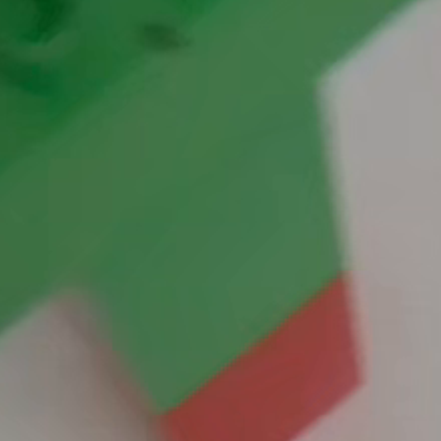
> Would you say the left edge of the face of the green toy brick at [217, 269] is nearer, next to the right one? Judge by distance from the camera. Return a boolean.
true
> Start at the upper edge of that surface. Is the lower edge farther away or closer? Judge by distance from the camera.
farther away
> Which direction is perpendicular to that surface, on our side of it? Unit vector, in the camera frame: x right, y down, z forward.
[0.58, 0.69, -0.44]
